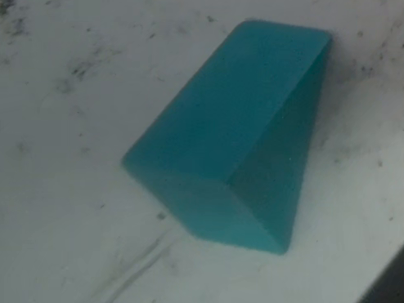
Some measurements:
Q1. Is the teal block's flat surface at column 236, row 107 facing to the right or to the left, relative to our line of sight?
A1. Left.

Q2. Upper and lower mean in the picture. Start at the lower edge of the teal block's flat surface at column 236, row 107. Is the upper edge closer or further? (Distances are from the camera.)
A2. Further.

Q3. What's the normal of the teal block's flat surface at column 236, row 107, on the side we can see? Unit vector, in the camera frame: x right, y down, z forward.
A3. (-0.44, -0.52, -0.73)

